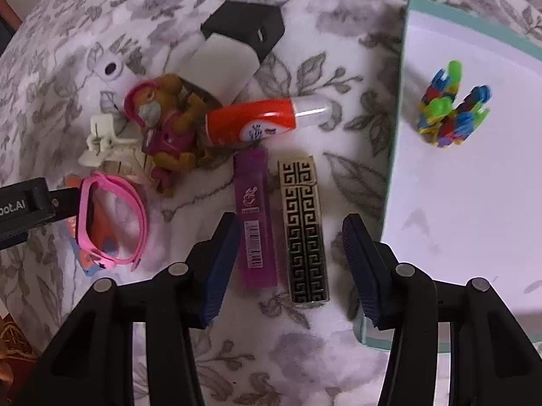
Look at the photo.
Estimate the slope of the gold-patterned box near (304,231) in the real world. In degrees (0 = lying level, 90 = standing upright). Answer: 1 degree
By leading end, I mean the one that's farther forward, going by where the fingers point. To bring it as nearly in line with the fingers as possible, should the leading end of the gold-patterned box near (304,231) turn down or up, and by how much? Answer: turn it 54 degrees down
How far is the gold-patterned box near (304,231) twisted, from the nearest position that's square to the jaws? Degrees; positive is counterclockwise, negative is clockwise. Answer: 5
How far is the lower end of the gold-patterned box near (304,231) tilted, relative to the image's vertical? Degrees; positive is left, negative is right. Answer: -5
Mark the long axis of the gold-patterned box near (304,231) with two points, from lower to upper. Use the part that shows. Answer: (310,304) and (298,157)
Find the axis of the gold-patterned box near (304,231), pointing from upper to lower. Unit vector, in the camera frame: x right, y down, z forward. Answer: (0.05, 0.98, -0.17)
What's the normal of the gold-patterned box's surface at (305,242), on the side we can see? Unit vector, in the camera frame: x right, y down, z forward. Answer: (-0.15, -0.15, -0.98)
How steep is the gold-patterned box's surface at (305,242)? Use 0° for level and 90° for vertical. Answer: 1 degree
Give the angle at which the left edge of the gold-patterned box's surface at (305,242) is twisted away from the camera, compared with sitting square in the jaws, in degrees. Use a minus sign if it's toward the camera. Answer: 5
